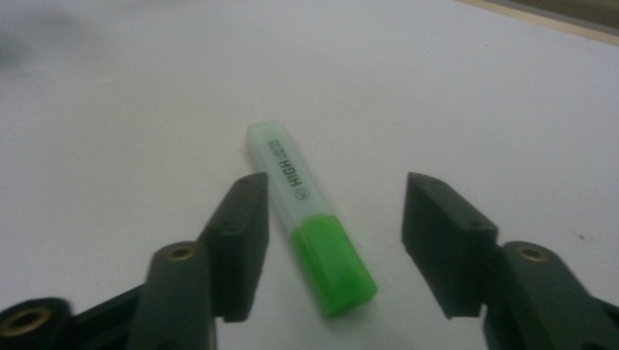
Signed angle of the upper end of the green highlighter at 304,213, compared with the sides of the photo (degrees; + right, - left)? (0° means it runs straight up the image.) -26
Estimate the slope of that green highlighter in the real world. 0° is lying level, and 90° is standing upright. 3°
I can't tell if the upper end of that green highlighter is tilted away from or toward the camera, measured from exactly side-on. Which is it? away from the camera
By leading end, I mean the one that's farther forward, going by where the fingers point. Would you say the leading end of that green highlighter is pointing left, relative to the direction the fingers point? yes
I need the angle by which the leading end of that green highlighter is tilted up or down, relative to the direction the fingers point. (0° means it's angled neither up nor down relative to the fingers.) up by 29°
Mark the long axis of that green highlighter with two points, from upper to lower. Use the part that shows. 260,121 and 350,310
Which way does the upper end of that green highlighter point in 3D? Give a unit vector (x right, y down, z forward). [-0.37, -0.68, 0.64]
